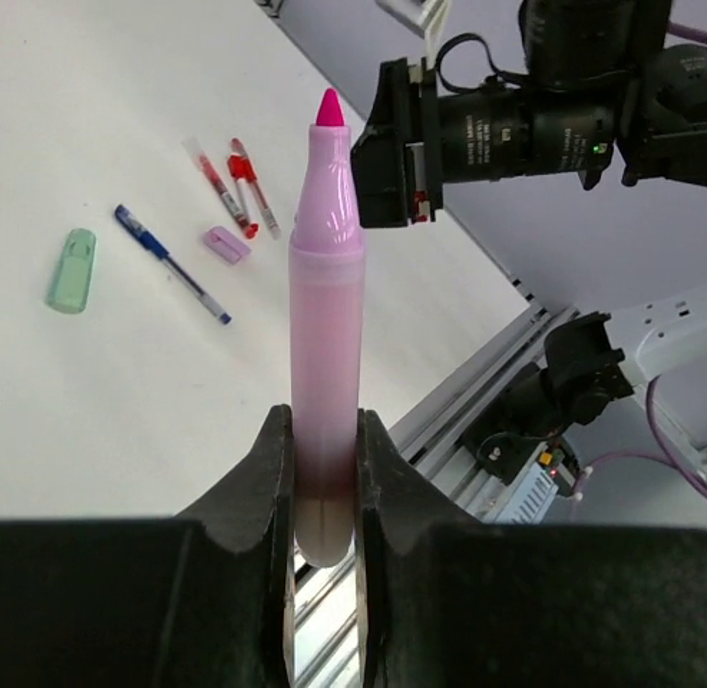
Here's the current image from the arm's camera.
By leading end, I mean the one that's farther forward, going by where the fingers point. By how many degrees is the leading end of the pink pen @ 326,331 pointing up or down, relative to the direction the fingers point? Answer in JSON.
{"direction": "up", "degrees": 63}
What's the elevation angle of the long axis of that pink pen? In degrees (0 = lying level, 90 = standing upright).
50°
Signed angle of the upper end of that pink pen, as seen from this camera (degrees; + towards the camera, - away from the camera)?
25
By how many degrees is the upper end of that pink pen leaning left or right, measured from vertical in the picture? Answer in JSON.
{"direction": "right", "degrees": 1}
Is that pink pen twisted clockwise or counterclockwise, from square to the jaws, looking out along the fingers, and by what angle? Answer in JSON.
{"direction": "none", "degrees": 0}
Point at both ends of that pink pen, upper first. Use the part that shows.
328,88 and 324,568
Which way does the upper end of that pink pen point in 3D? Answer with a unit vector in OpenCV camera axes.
x=0.03, y=-0.93, z=-0.38
